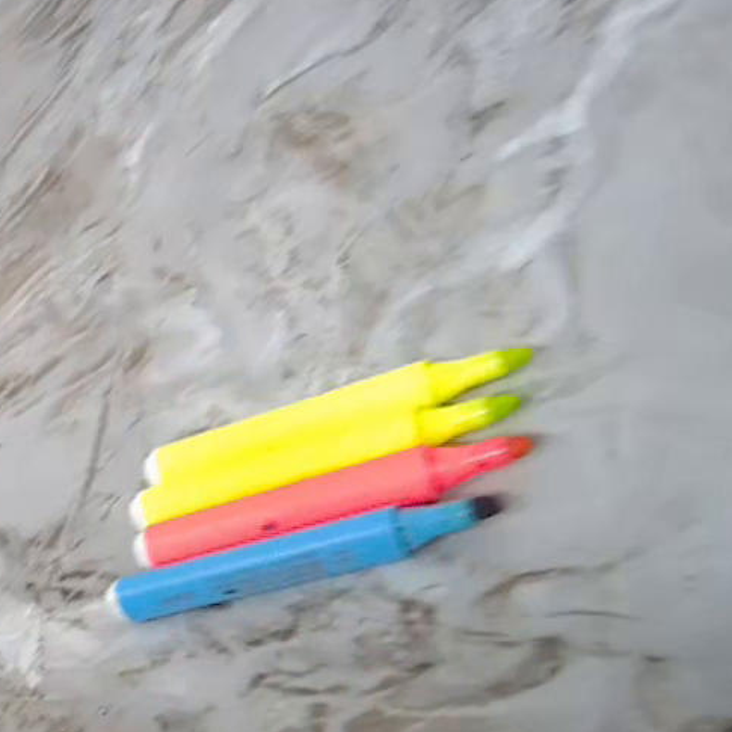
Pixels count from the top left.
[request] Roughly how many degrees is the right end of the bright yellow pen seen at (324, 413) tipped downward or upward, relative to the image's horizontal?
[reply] 17 deg up.
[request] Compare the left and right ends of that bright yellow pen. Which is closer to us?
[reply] Right.
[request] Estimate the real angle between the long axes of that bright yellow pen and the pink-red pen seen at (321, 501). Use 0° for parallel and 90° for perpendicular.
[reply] 1 deg.
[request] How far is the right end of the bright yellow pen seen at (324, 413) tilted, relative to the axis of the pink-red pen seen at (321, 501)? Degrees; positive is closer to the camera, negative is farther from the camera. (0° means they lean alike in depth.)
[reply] 0
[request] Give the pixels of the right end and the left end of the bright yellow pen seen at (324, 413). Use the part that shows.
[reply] (531, 351) and (142, 467)
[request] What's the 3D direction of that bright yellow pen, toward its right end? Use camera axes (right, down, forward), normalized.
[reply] (0.93, -0.26, -0.26)
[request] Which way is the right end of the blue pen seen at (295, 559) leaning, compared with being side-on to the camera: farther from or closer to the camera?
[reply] Closer.
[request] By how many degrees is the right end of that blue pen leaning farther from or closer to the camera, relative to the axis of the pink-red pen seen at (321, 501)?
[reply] 0 deg.
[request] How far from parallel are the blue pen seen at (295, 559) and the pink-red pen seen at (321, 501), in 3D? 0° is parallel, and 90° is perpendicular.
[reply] 1 deg.
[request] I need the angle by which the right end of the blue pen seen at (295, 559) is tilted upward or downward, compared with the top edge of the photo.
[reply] 14 deg up.
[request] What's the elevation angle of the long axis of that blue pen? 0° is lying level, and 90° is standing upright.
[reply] 1 deg.
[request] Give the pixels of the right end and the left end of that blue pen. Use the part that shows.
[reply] (498, 506) and (112, 605)
